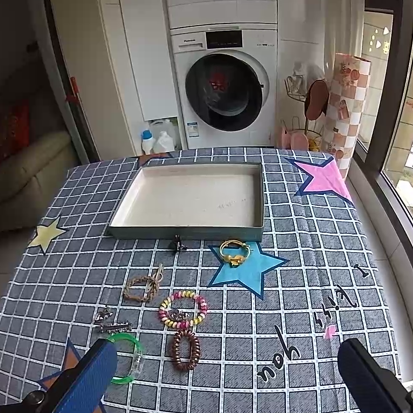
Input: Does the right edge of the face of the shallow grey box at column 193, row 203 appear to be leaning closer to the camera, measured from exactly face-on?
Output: yes
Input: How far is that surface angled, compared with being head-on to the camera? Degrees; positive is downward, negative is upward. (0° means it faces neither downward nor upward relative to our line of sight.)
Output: -50
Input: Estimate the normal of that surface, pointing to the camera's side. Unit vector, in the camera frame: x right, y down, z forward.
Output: (-0.11, -0.75, -0.65)
